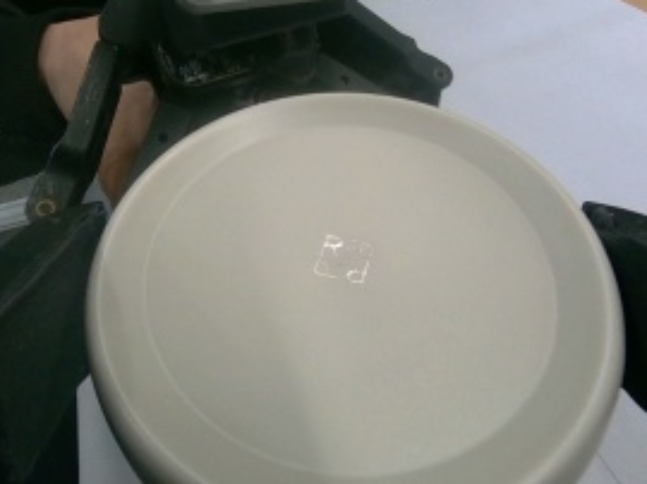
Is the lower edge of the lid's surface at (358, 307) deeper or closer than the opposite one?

Closer

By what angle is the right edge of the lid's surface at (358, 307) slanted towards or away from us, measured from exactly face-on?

Away by 7 deg

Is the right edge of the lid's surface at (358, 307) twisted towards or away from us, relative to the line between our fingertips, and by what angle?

0 deg

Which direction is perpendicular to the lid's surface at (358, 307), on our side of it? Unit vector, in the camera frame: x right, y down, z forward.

x=0.05, y=-0.52, z=-0.85

